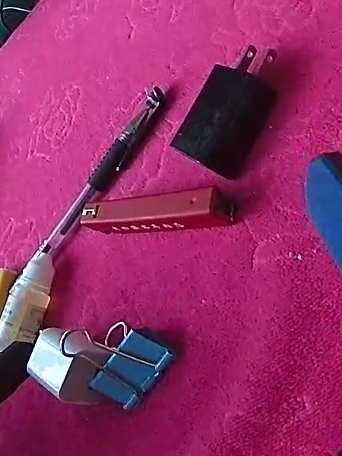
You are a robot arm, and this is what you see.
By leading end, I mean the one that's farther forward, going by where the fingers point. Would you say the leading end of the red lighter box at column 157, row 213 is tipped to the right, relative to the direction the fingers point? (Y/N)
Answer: N
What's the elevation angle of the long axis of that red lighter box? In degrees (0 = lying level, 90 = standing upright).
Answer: 0 degrees.
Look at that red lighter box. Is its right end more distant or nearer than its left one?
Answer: Nearer.
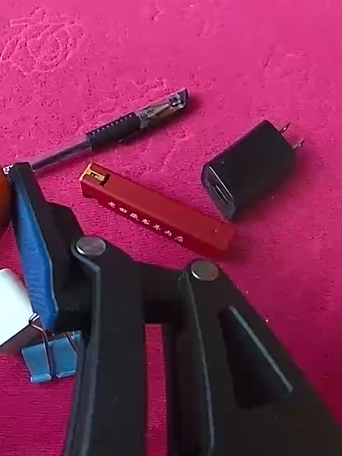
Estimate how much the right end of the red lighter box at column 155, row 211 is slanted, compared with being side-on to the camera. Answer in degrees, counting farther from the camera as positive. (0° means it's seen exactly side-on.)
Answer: -8
